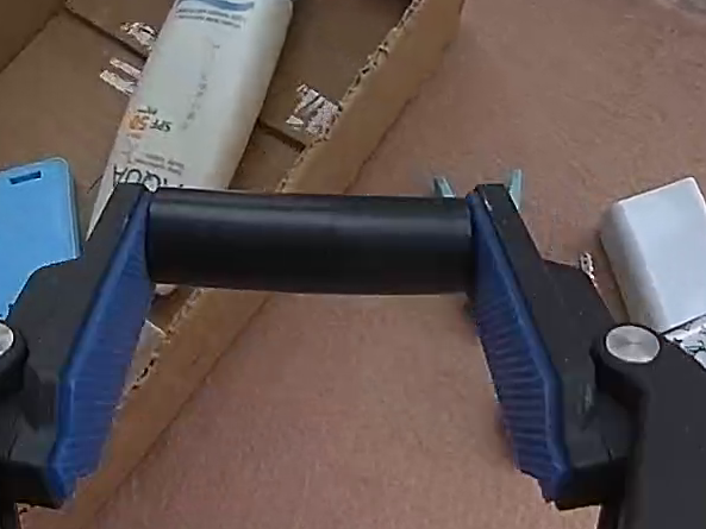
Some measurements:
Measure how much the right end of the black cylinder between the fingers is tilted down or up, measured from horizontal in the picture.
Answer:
down by 4°
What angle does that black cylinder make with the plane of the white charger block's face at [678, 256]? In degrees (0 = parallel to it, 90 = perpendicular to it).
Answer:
9°
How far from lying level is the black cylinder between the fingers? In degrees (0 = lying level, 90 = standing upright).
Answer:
9°
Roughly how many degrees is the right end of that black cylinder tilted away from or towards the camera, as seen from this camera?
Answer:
away by 1°
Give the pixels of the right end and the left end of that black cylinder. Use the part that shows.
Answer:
[476, 254] and [146, 234]
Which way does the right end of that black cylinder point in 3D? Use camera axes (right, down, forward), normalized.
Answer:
x=1.00, y=0.05, z=0.08
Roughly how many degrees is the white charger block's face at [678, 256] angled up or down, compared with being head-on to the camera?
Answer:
up by 22°
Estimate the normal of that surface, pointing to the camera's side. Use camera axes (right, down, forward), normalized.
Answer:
x=-0.06, y=-0.34, z=-0.94
